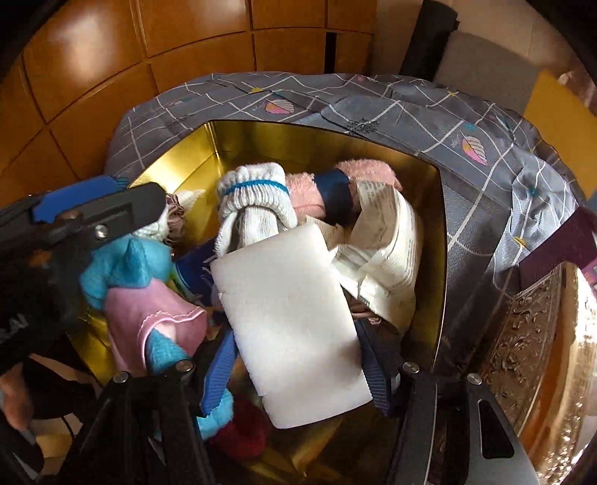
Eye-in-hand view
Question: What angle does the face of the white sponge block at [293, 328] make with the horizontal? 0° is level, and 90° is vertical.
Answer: 22°

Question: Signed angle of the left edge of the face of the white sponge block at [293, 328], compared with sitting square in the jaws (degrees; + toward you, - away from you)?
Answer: -1

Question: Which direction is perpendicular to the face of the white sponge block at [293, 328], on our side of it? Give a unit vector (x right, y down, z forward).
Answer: x=-0.01, y=-0.22, z=-0.98

